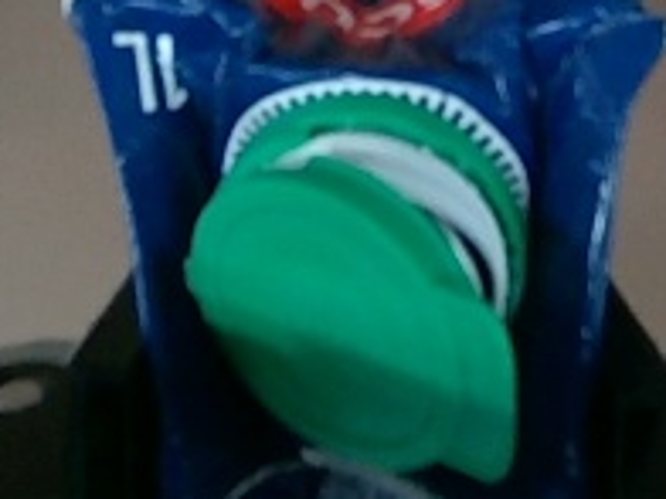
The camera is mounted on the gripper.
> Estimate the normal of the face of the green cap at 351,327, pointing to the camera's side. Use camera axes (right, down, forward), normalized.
x=-0.34, y=0.51, z=-0.79
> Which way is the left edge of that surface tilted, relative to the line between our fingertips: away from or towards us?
Away.
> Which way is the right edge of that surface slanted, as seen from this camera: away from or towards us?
Towards.
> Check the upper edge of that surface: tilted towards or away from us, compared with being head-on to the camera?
Towards.
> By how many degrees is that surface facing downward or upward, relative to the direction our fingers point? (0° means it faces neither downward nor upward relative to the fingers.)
Down by 7 deg.
